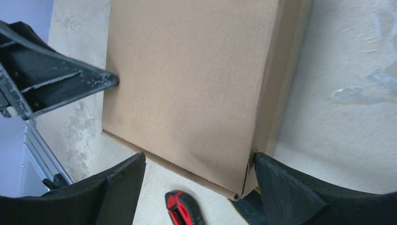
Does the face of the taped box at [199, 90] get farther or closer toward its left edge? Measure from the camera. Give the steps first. Normal (right, down, forward): [-0.59, 0.04, -0.80]
Result: Farther.
